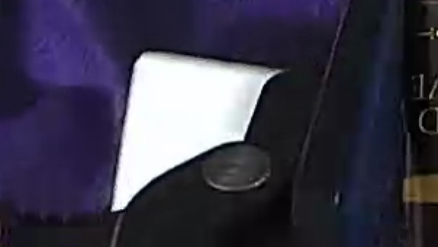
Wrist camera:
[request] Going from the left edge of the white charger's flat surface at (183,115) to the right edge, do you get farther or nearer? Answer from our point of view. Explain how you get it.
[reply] Normal (right, down, forward): [-0.19, -0.19, -0.96]
Result: nearer
